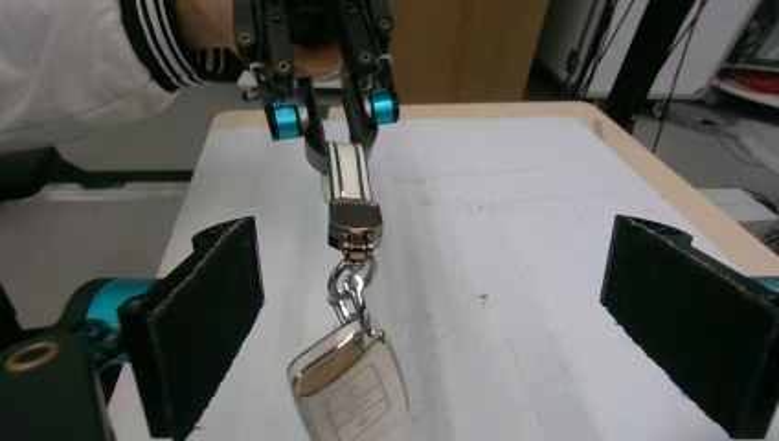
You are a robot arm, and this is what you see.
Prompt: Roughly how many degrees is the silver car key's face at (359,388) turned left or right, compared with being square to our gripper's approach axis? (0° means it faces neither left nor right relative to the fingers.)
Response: right by 25 degrees

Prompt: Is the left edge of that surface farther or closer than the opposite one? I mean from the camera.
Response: closer

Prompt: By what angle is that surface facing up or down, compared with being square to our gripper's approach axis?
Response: down by 2 degrees

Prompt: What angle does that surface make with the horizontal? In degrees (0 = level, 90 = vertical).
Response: 70 degrees

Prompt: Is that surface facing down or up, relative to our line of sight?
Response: down

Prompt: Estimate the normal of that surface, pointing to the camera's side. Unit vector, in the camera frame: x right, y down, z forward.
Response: [0.43, 0.31, -0.85]

